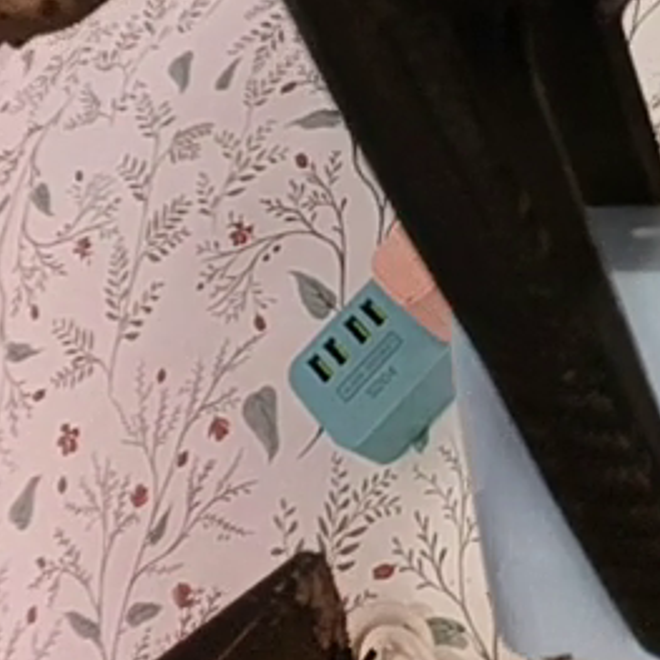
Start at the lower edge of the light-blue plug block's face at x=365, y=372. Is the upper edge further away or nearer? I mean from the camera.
Further away
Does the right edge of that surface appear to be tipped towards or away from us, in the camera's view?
Towards us
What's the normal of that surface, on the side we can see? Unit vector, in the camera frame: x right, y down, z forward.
[-0.50, -0.32, -0.80]
